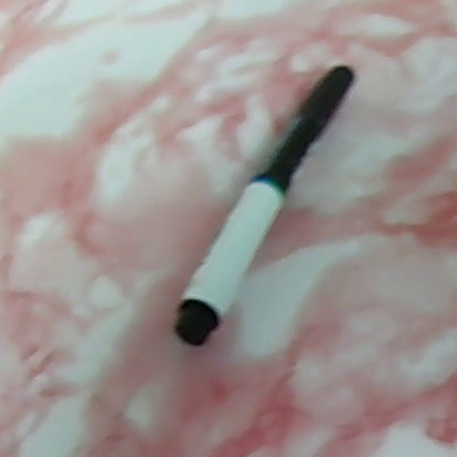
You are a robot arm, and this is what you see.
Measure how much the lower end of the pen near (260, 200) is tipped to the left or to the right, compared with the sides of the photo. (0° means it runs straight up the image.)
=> 30° to the left.
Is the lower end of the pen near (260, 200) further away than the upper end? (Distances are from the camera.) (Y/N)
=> N
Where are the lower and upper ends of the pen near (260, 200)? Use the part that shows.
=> (186, 343) and (347, 67)
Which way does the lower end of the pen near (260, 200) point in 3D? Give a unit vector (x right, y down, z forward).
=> [-0.39, 0.71, -0.59]
